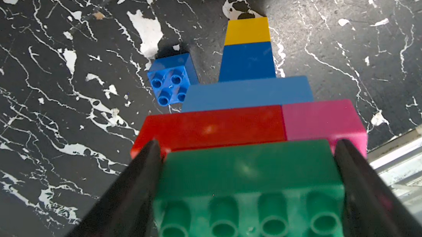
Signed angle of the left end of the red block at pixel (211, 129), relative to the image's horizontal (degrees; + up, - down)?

-4

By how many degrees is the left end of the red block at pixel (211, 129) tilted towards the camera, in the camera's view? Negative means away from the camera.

-7

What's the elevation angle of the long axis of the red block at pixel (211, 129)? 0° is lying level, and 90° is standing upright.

3 deg

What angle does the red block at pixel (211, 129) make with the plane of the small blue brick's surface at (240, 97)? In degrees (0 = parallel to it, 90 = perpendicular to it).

1 deg

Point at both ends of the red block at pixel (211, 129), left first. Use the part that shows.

(132, 134) and (284, 123)

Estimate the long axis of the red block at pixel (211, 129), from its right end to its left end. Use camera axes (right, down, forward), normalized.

x=-0.99, y=0.04, z=0.12

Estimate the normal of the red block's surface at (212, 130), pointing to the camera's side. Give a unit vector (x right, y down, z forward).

x=-0.11, y=-0.74, z=-0.67

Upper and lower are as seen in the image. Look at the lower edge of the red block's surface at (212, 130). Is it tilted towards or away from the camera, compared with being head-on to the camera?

Towards

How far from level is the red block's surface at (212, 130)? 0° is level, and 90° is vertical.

90 deg

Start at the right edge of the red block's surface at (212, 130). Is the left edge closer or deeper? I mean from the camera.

Deeper

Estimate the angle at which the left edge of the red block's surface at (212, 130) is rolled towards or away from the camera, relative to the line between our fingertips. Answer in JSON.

{"direction": "away", "degrees": 2}

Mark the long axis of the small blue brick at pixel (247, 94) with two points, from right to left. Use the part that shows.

(312, 88) and (181, 100)

